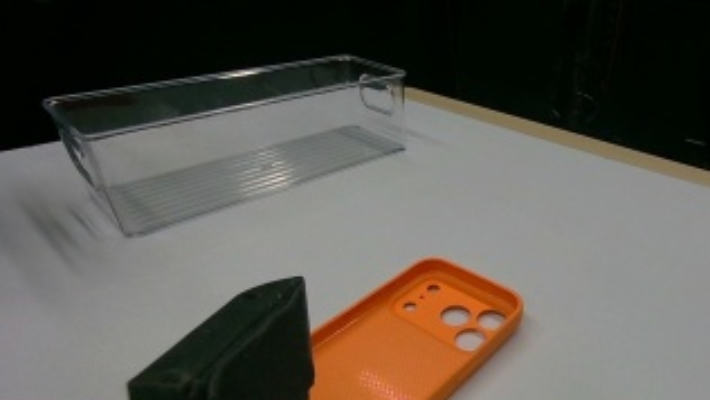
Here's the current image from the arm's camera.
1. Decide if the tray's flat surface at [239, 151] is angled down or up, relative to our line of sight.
down
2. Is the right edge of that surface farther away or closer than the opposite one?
farther away
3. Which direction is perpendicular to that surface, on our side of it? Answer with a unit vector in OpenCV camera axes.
x=0.58, y=0.35, z=-0.73
